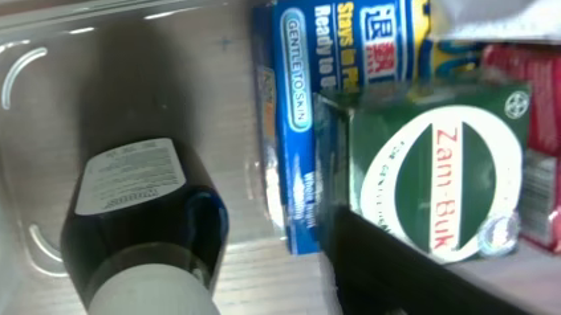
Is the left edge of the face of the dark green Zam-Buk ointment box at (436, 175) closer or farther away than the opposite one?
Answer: Closer
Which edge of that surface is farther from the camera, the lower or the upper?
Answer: The lower edge
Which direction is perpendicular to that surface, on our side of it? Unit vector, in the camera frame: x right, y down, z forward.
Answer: x=0.37, y=0.33, z=-0.87
